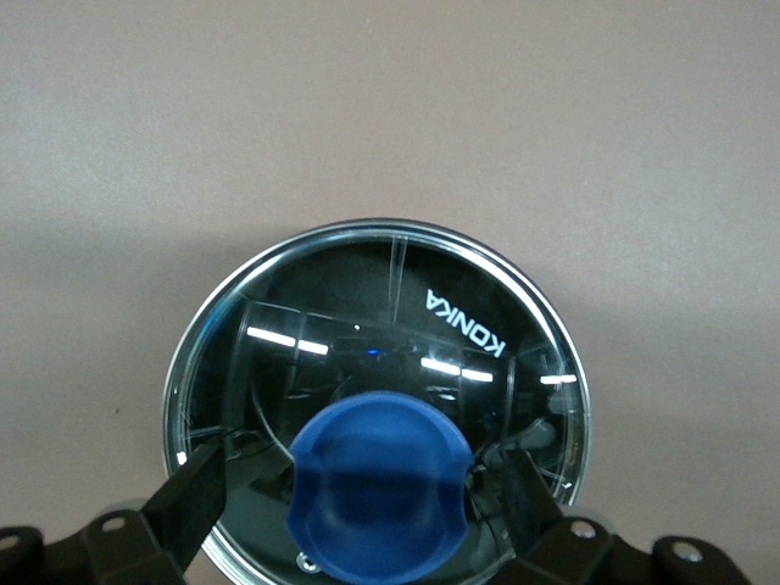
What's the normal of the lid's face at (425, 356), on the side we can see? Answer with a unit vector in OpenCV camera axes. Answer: x=-0.18, y=0.10, z=-0.98
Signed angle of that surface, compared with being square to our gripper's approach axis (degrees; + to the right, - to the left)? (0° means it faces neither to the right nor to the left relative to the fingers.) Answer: -10
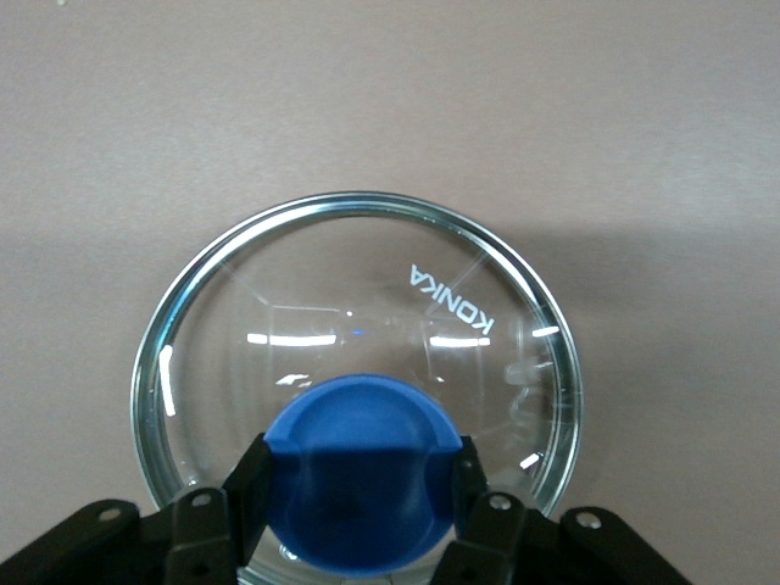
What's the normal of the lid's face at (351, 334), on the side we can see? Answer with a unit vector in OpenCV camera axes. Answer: x=-0.02, y=0.12, z=-0.99
